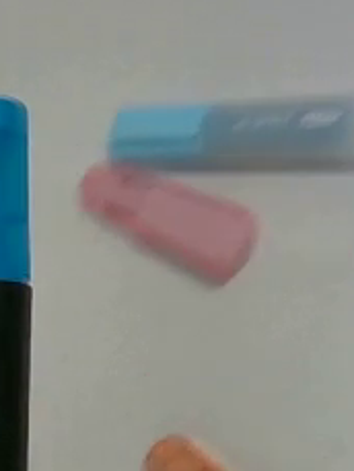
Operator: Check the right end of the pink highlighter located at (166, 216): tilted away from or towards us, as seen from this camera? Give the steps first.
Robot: Ends: right (249, 257); left (84, 176)
Axis, left to right (right, down, forward): [0.74, 0.38, -0.55]
Result: Towards.
